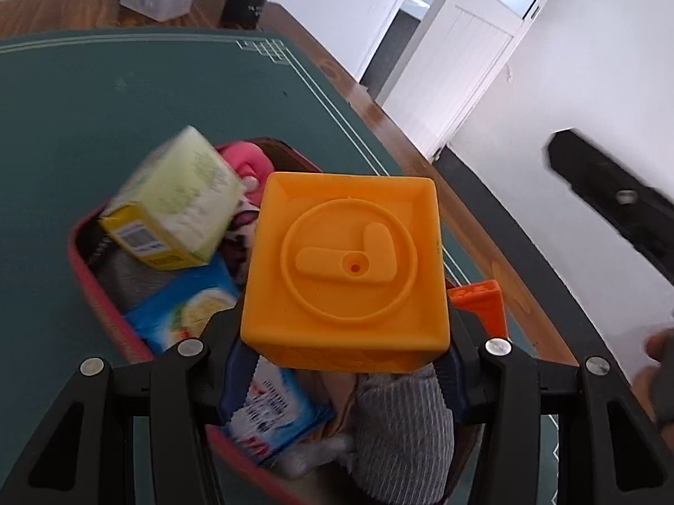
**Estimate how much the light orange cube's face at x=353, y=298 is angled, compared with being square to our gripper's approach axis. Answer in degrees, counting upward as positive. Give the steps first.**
Normal (right, down, forward): [-0.01, -0.32, -0.95]
Fingers: [0.01, -0.43, 0.90]
Result: 45

